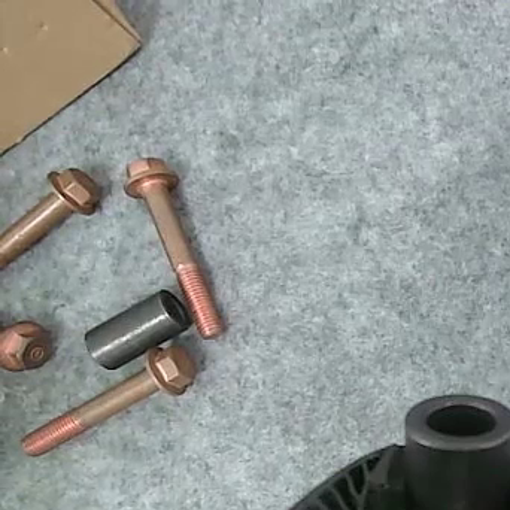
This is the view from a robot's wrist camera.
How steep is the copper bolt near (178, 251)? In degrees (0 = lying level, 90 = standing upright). 4 degrees.
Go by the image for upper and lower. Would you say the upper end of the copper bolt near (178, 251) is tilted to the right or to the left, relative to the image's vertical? Left.
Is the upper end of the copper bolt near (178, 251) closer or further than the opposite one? Further.
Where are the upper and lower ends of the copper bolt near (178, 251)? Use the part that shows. (141, 158) and (214, 337)
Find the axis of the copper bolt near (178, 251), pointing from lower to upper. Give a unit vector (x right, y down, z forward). [-0.33, -0.89, 0.33]
